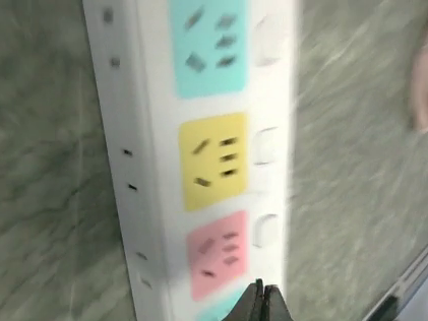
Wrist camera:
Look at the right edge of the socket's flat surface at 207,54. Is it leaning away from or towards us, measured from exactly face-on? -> away from us
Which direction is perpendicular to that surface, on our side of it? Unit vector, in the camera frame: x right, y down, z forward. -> x=0.66, y=0.20, z=-0.73
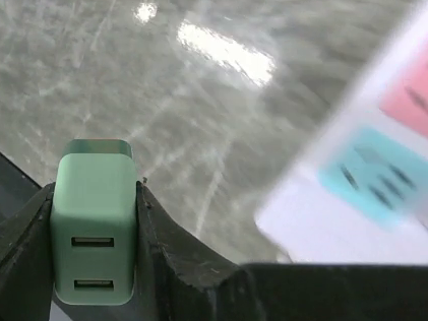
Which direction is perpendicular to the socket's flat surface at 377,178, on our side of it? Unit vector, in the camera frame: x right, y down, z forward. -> x=-0.42, y=0.32, z=-0.85
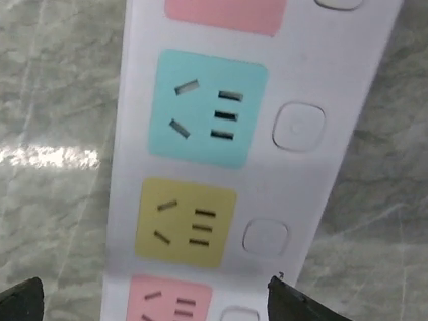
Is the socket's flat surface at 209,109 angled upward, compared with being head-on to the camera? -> nope
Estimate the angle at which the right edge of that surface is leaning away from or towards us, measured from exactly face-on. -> 0 degrees
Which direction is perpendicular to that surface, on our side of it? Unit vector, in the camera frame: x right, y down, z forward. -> x=0.01, y=0.31, z=-0.95
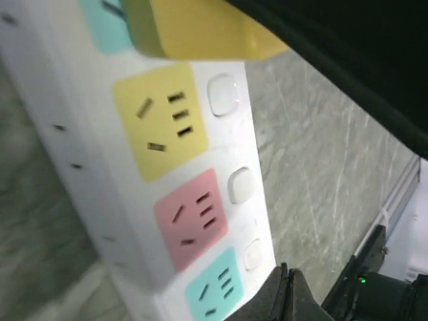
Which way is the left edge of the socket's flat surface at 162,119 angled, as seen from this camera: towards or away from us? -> towards us
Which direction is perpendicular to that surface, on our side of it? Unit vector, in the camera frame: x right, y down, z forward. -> x=0.72, y=0.14, z=-0.68
